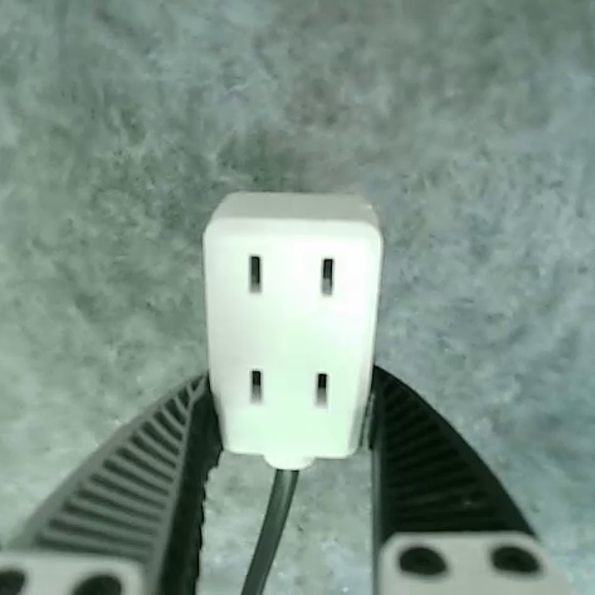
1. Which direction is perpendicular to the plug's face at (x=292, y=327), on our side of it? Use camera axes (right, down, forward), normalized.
[-0.05, 0.48, -0.88]
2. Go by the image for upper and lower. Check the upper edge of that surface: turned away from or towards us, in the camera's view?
Towards
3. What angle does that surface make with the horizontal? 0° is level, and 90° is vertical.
11°
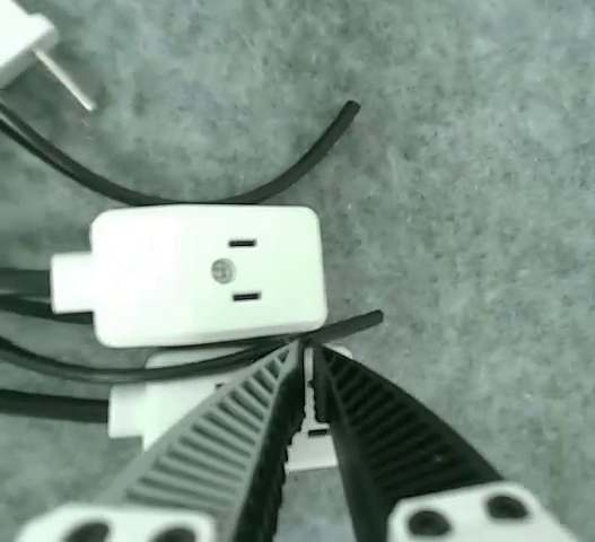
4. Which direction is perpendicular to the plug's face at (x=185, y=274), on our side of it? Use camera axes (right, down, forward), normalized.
[0.31, -0.04, -0.95]
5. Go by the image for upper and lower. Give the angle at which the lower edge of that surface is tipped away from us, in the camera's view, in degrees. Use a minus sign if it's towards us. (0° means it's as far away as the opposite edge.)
-2
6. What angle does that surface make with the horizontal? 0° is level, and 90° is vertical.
7°
